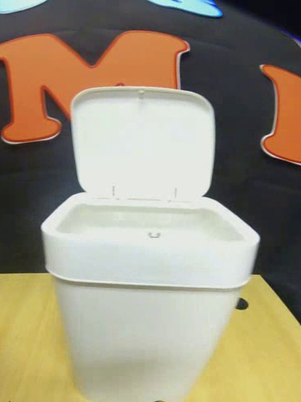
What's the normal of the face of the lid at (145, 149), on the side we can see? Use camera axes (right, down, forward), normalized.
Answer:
x=0.10, y=0.28, z=-0.96
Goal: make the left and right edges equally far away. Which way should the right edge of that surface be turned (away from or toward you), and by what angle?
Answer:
turn it 5° toward me
